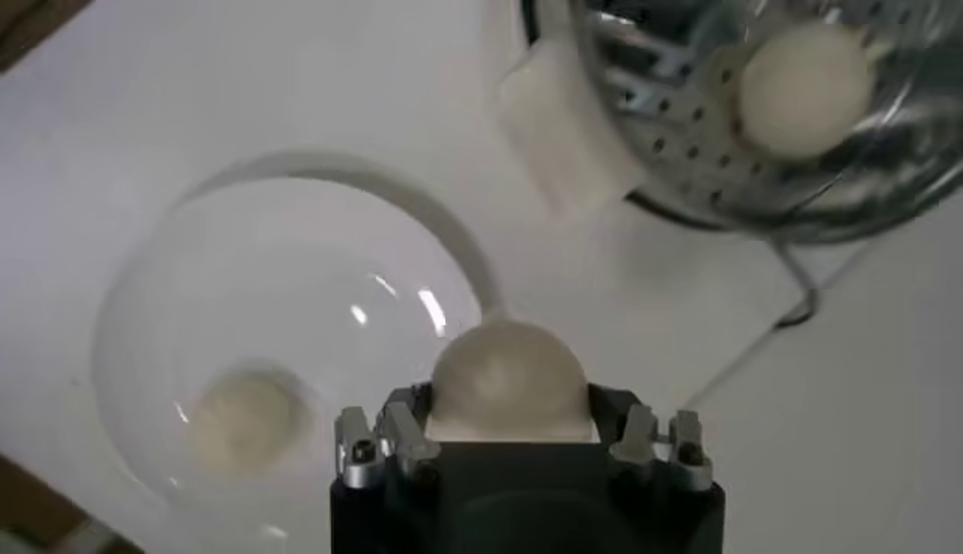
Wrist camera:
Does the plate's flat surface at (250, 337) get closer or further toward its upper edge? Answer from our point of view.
closer

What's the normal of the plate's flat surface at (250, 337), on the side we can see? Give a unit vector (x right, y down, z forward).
[0.23, 0.21, -0.95]

